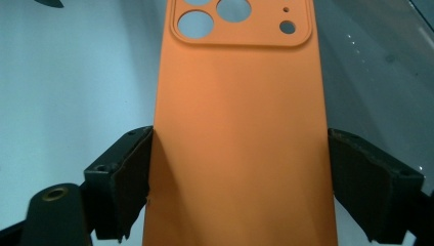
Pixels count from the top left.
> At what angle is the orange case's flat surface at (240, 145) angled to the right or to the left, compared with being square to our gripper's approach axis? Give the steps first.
Normal (right, down, forward): (-0.02, -0.22, -0.98)
Fingers: (-0.01, -0.31, 0.95)
Result: 2° to the left
